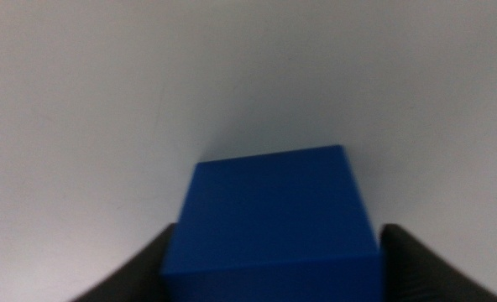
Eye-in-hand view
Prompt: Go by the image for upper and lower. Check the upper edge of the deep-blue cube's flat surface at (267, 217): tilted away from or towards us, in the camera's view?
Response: Away from us.

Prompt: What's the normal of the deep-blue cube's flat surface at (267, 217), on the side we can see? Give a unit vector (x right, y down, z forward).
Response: [-0.13, -0.87, -0.48]

